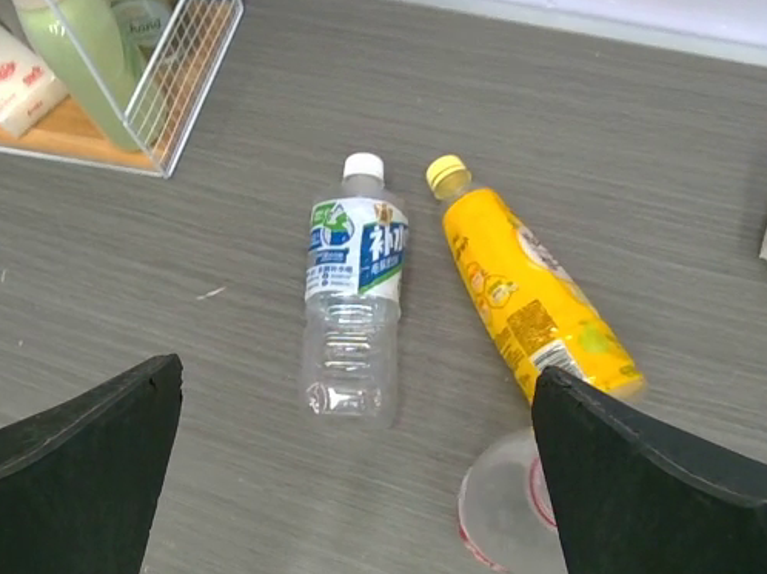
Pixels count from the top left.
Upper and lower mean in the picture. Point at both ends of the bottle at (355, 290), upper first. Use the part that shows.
(369, 153) and (341, 426)
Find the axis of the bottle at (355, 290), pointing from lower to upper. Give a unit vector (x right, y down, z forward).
(0.08, -0.94, 0.33)
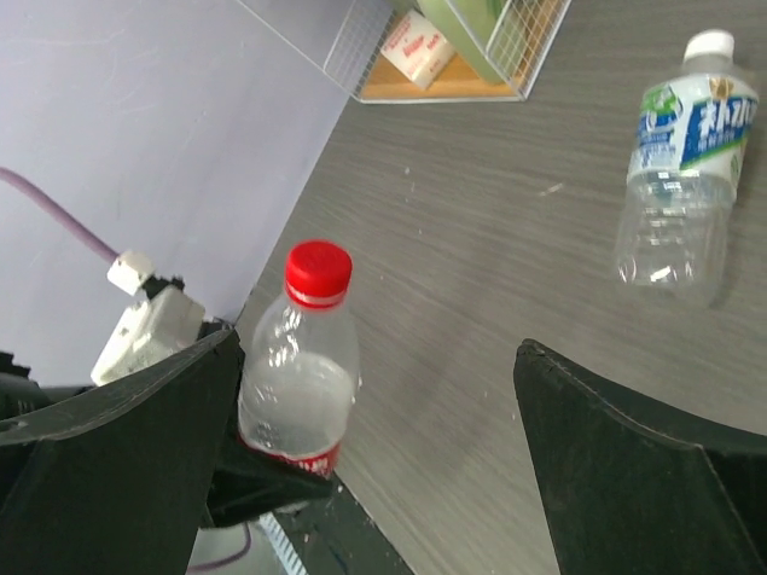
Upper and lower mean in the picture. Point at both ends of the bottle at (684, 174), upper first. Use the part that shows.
(714, 30) and (658, 298)
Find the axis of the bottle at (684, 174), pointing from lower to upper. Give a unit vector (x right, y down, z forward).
(0.26, -0.96, 0.10)
